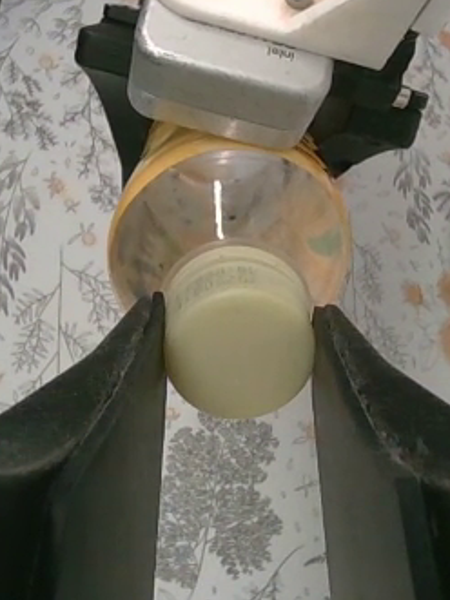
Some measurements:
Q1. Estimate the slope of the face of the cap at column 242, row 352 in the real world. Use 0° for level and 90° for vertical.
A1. 44°

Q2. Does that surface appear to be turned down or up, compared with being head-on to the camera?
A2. down

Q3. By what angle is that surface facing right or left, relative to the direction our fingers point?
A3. 7° right

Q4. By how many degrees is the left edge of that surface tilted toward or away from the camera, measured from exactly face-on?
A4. 5° toward

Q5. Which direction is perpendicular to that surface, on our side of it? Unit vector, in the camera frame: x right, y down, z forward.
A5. (0.06, 0.43, -0.90)

